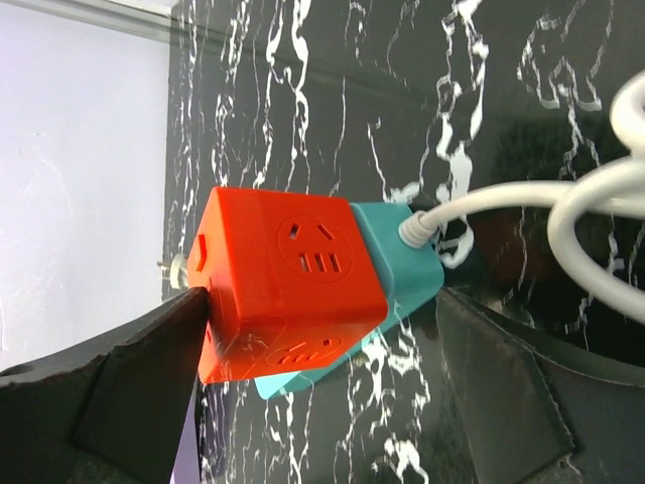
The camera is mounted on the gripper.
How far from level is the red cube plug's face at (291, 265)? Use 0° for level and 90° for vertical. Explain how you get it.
Normal (right, down, forward): (0.36, -0.54, -0.76)
Up: (-0.83, 0.02, -0.56)
Result: 83°

